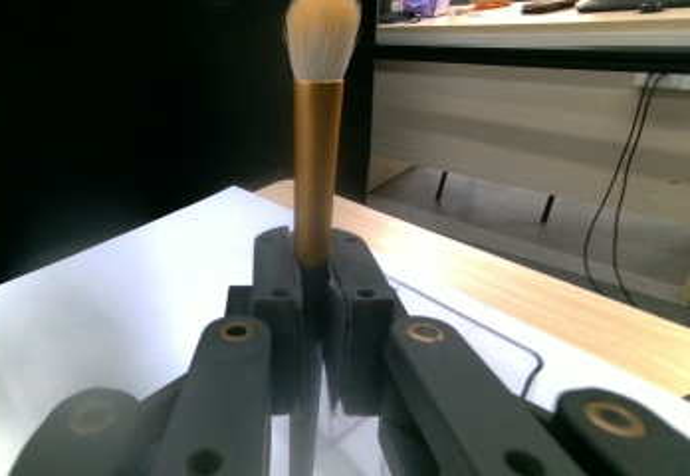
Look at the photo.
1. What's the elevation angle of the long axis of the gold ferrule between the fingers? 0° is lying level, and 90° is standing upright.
82°
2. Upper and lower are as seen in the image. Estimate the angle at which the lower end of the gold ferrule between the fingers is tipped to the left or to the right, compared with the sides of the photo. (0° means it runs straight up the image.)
To the left by 3°
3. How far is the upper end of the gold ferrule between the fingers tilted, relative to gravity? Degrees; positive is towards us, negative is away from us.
-4
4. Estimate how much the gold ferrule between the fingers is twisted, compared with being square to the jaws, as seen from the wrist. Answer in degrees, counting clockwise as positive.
0
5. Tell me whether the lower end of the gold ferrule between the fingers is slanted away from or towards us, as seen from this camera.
Away from us
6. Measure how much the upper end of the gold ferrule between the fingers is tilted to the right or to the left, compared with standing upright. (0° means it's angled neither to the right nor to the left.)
To the right by 7°
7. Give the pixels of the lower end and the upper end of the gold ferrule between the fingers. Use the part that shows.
(310, 267) and (320, 79)
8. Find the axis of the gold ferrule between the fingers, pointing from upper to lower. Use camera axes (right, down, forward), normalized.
[-0.08, 0.88, 0.46]
